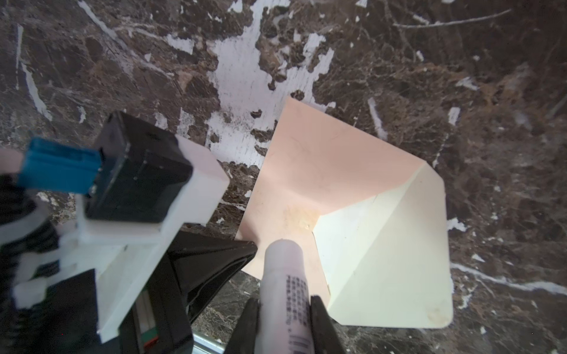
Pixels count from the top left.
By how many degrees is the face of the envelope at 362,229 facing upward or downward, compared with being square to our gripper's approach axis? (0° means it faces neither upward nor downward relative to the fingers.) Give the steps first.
Normal (right, down, forward): (-0.15, 0.26, -0.95)
Fingers: (-0.02, -0.45, 0.89)
Result: 11 deg up.

